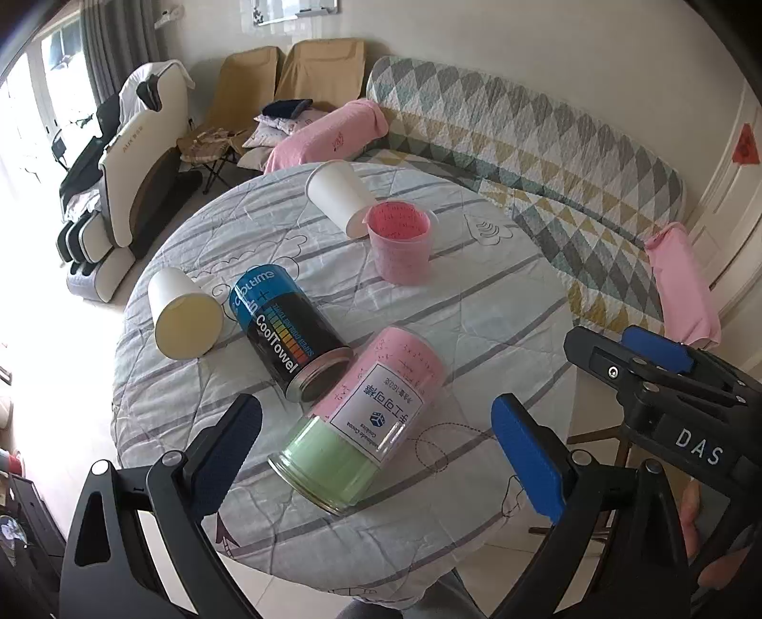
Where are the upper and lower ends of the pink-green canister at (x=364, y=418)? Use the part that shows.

(x=420, y=336) and (x=305, y=497)

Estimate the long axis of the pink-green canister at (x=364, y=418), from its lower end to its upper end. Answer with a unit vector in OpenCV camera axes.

[0.54, -0.70, 0.46]

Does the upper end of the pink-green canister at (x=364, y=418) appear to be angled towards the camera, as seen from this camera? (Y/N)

N

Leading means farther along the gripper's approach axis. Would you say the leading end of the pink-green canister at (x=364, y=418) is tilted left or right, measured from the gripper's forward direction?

right

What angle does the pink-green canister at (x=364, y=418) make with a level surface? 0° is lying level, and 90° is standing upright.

2°

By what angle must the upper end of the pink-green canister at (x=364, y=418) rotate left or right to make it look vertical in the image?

turn it 35° left

